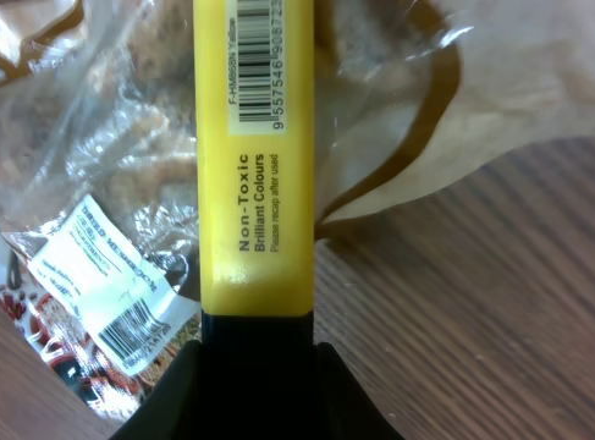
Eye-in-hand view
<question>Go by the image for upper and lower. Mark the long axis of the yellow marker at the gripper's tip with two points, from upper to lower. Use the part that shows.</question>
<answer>(244,0) and (264,316)</answer>
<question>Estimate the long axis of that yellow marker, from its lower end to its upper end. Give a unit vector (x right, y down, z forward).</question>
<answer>x=-0.05, y=-0.99, z=-0.09</answer>
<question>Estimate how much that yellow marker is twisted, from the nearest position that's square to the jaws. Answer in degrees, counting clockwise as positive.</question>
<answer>-4</answer>
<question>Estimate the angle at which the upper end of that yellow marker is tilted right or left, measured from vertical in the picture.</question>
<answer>left by 4 degrees</answer>
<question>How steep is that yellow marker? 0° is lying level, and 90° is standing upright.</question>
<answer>11 degrees</answer>
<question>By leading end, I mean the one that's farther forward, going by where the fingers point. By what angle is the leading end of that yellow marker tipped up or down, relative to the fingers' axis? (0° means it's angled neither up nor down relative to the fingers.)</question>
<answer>up by 70 degrees</answer>
